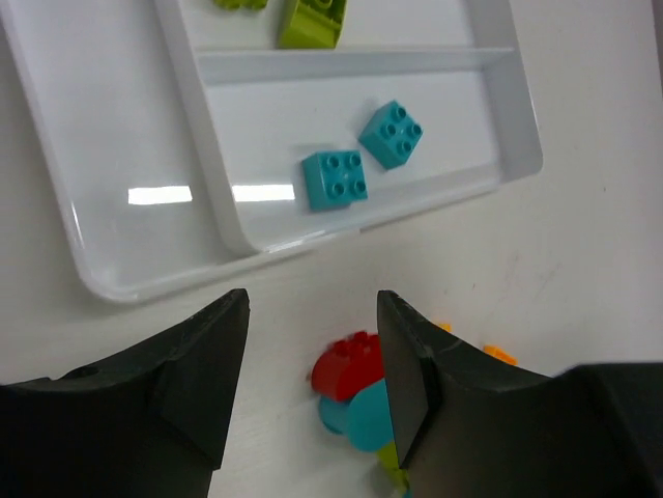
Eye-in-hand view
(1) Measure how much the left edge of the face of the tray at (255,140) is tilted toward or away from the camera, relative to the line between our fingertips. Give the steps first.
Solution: Normal (right, down, forward): x=0.50, y=-0.06, z=-0.87
Line between the fingertips: x=1.00, y=-0.01, z=-0.01
Result: 30 degrees toward
